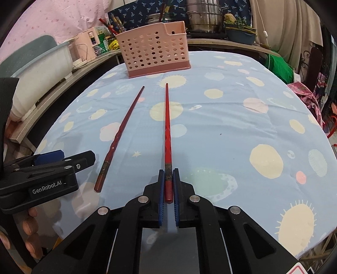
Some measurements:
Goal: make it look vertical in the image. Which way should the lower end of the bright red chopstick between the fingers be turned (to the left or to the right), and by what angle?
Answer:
turn it 1 degree left
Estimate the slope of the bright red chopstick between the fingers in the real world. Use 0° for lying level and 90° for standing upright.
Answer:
1 degree
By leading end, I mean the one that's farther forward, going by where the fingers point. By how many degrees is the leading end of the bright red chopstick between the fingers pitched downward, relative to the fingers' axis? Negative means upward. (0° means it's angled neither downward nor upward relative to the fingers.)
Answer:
-33
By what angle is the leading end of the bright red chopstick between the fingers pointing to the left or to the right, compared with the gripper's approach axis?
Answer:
2 degrees left
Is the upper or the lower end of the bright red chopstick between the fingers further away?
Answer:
upper
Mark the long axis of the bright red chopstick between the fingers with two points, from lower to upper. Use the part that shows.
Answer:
[169, 203] and [166, 83]
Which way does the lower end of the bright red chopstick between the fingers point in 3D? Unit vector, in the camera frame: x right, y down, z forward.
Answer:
x=0.02, y=0.72, z=-0.70
